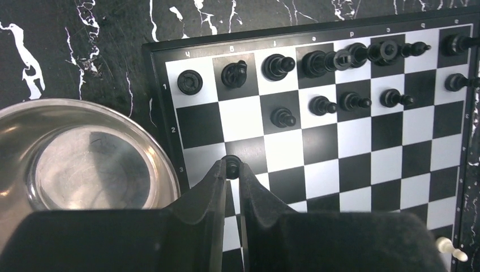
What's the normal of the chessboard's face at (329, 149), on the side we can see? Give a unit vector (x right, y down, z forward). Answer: (0.18, 0.21, -0.96)
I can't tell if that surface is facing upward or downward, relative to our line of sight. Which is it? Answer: Downward
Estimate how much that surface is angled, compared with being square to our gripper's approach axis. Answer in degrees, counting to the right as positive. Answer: 12
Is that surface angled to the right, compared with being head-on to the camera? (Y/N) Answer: Y
